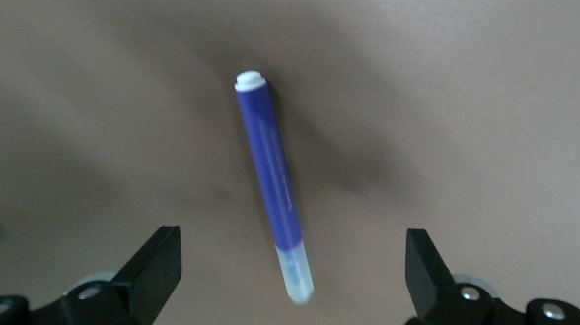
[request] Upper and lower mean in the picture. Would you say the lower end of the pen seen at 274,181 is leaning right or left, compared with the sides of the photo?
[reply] right
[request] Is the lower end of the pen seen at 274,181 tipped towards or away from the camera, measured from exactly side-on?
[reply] away
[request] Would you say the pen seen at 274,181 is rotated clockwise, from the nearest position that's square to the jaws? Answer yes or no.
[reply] no
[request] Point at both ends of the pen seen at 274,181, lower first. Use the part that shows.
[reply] 304,303 and 247,70
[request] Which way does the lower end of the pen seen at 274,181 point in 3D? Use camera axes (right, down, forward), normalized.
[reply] [0.20, 0.87, 0.45]
